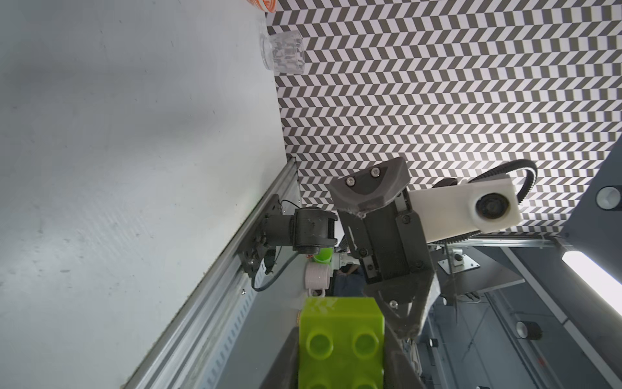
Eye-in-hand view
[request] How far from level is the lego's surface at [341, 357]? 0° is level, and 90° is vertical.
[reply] 83°.
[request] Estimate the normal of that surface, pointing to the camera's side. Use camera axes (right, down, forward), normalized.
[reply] [-0.07, -0.03, -1.00]
